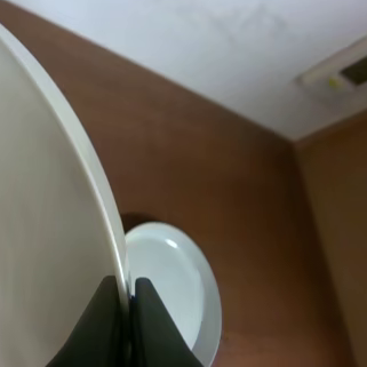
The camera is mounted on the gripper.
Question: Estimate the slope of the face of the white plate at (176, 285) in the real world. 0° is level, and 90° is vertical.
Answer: 1 degree

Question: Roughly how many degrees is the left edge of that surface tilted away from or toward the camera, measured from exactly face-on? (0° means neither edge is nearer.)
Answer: Toward by 45 degrees

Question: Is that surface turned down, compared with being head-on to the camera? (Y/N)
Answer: N

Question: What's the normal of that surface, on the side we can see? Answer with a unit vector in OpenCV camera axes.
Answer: x=0.71, y=-0.33, z=-0.62

